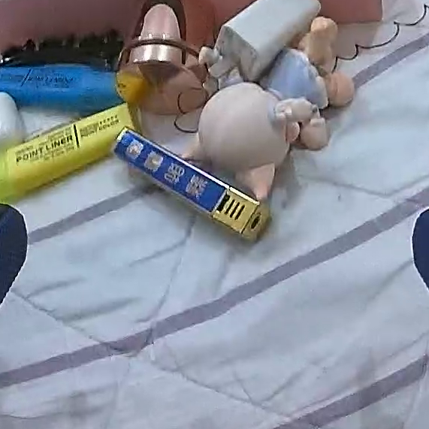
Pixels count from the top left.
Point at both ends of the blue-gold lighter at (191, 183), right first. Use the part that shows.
(265, 228) and (117, 136)
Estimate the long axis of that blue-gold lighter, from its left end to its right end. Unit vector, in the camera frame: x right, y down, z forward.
[0.76, 0.48, -0.43]
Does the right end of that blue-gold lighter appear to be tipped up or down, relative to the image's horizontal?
Down.
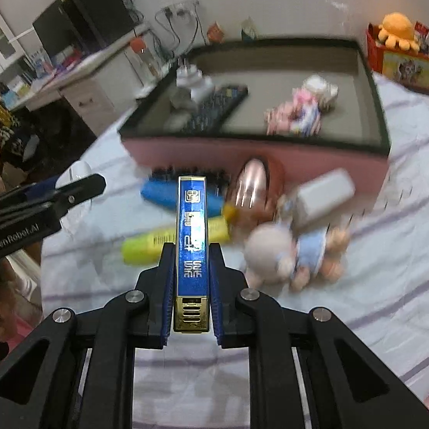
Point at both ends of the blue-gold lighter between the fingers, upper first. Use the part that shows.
(193, 176) and (191, 332)
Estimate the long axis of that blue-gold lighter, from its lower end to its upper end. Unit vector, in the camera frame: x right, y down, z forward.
[-0.03, -0.91, 0.42]
